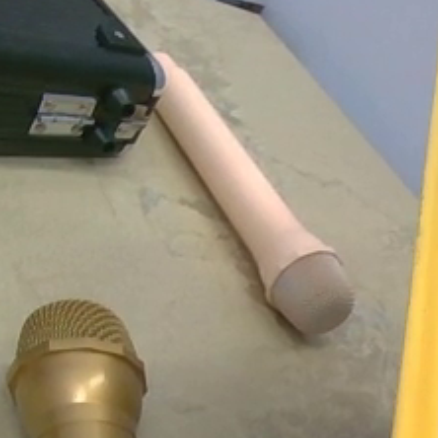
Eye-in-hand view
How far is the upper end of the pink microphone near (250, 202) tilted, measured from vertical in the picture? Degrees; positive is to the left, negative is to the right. 34
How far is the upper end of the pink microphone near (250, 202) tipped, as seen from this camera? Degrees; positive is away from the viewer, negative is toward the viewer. 44
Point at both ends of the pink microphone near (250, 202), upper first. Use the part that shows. (151, 57) and (336, 327)
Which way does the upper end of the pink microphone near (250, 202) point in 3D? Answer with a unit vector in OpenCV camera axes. (-0.39, -0.62, 0.68)
